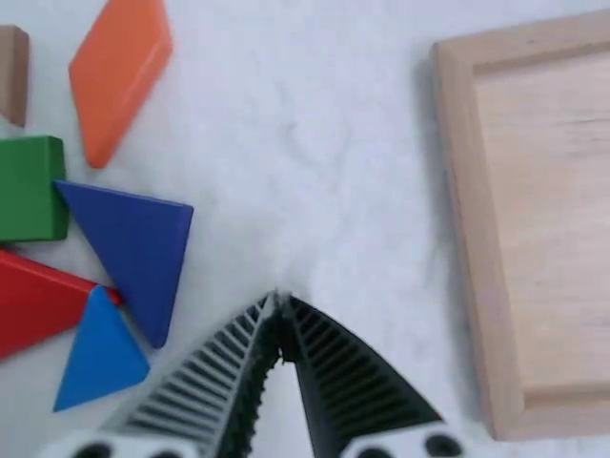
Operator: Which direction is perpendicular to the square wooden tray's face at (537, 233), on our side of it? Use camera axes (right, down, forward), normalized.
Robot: [-0.10, -0.05, -0.99]
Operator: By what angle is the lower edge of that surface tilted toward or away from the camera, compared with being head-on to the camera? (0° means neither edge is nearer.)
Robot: toward the camera by 2 degrees
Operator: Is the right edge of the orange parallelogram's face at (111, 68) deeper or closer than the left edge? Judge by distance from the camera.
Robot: closer
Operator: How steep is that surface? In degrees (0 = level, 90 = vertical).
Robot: 1 degree
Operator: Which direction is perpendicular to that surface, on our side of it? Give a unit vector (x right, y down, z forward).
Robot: [-0.14, -0.05, -0.99]
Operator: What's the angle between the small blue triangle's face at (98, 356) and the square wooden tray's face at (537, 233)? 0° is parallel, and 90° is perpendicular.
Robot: 7 degrees
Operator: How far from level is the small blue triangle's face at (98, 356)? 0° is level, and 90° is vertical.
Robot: 7 degrees
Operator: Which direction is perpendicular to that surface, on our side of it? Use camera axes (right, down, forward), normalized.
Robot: [-0.07, 0.07, -1.00]
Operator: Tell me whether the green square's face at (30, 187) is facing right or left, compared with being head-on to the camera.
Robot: left
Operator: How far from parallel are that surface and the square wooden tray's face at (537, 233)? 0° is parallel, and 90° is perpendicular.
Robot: 2 degrees
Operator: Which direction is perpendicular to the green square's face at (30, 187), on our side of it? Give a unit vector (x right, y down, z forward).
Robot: [-0.13, -0.04, -0.99]
